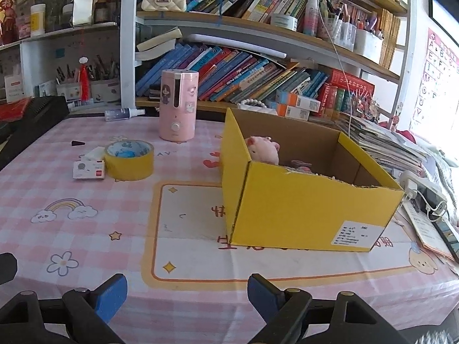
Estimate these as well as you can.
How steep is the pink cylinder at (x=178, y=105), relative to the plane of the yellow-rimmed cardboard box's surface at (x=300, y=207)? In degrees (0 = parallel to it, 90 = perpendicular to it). 1°
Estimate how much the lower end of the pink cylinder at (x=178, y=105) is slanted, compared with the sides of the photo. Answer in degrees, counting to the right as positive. -2
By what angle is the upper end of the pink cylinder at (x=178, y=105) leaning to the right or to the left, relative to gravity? left by 2°
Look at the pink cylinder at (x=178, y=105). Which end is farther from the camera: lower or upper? lower
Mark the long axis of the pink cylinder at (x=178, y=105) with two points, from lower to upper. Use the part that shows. (x=177, y=141) and (x=180, y=69)
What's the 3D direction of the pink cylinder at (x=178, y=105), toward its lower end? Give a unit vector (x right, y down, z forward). x=-0.14, y=0.87, z=0.47
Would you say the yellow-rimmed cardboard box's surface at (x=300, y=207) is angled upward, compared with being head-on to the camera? no
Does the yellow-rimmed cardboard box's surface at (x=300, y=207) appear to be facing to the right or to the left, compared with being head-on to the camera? right
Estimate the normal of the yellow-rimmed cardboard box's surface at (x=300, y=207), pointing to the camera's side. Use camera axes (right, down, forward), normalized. x=0.09, y=0.50, z=-0.86
